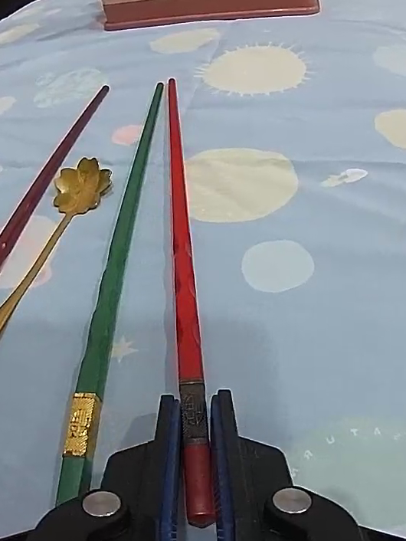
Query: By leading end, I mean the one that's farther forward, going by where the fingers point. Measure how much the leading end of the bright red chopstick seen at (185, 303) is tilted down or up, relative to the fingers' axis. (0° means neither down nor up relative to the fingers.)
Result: 33 degrees up
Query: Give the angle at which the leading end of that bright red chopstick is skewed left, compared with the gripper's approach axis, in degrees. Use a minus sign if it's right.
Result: 5
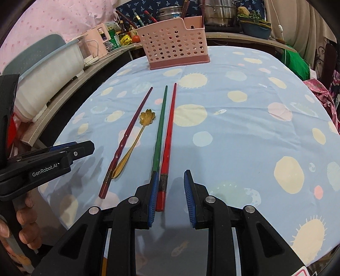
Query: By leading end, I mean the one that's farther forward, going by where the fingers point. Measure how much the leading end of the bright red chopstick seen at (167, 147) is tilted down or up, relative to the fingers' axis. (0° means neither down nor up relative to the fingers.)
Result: 37 degrees up
